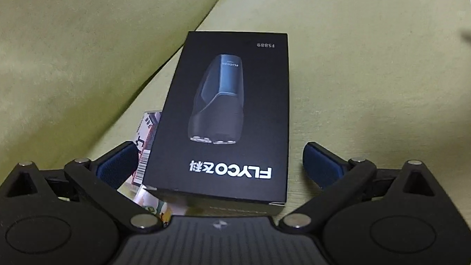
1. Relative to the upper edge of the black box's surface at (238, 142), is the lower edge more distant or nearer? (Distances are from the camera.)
Nearer
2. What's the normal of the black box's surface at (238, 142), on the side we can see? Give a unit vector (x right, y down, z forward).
x=-0.06, y=-0.46, z=-0.88
